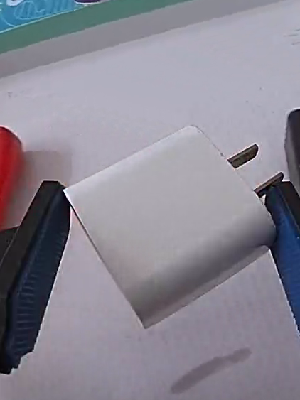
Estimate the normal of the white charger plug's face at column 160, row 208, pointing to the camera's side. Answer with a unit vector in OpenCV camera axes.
[-0.08, -0.45, -0.89]

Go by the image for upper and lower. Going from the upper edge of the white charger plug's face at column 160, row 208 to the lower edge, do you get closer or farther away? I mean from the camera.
Closer.

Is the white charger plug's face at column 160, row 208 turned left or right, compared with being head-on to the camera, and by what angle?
Left by 4°.

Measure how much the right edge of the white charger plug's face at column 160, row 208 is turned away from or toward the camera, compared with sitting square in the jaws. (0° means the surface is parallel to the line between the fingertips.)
Toward the camera by 3°.

